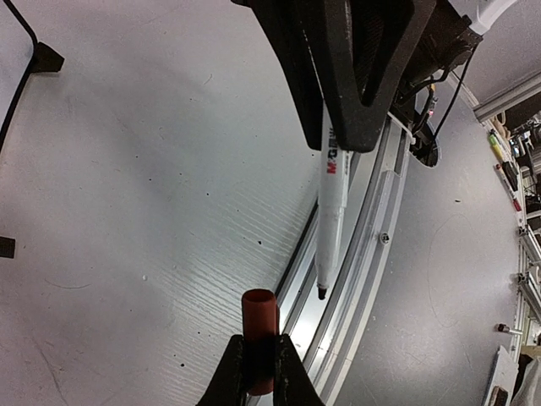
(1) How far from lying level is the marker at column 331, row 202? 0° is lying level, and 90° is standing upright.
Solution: 22°
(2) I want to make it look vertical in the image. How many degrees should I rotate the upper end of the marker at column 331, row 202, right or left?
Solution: turn it left by 3°
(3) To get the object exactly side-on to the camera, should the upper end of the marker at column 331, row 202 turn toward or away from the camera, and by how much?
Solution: turn it away from the camera by 6°
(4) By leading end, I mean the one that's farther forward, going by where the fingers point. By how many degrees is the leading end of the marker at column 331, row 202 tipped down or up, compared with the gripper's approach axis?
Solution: up by 70°
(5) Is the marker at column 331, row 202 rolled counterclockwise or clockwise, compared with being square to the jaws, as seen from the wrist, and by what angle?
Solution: clockwise by 2°
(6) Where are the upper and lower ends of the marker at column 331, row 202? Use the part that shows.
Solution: column 333, row 104 and column 324, row 299
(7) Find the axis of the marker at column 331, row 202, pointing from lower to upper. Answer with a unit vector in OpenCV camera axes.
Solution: x=0.03, y=-0.99, z=-0.11
